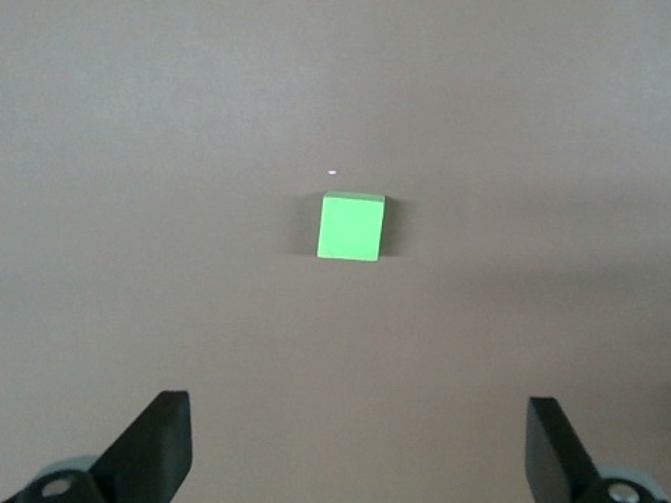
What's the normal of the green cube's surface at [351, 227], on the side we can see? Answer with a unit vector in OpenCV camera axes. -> [-0.08, 0.20, -0.98]
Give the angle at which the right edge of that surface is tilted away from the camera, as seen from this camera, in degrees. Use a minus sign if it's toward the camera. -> -3
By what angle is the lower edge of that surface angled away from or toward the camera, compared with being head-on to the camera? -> away by 9 deg
